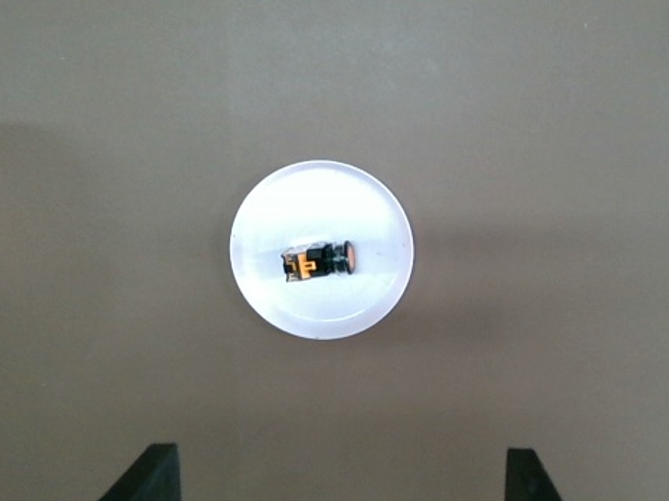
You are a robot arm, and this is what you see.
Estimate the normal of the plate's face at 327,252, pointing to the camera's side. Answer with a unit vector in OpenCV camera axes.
(-0.07, 0.23, -0.97)
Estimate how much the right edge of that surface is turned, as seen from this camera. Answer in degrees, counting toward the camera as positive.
5
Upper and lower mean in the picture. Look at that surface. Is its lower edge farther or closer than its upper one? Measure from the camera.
farther
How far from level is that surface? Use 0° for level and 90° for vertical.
2 degrees
